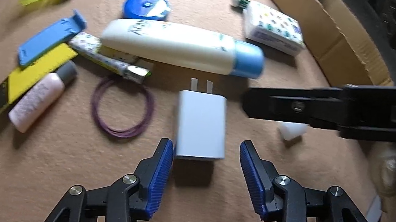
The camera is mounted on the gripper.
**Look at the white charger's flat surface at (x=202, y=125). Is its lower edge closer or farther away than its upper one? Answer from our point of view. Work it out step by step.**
Normal (right, down, forward): x=0.25, y=-0.36, z=-0.90
Result: closer

